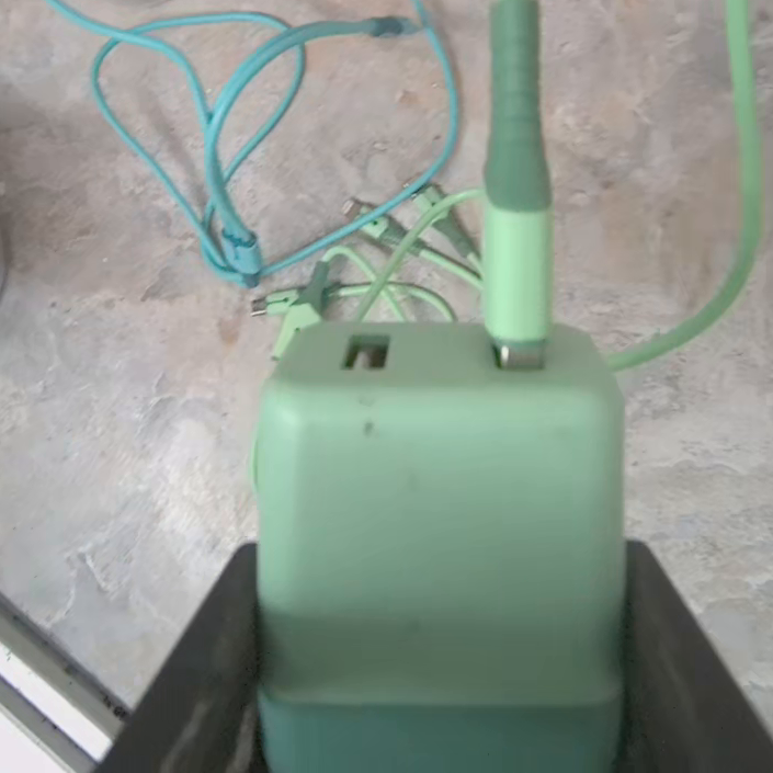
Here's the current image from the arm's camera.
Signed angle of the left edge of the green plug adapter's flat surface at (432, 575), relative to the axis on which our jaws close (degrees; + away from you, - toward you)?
1
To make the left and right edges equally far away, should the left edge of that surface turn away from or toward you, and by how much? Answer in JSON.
{"turn": "toward", "degrees": 1}
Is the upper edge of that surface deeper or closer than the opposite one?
Closer.
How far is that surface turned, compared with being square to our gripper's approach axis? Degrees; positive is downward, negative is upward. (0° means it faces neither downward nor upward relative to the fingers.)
-30
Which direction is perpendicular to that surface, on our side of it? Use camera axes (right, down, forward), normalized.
(-0.08, 0.22, -0.97)
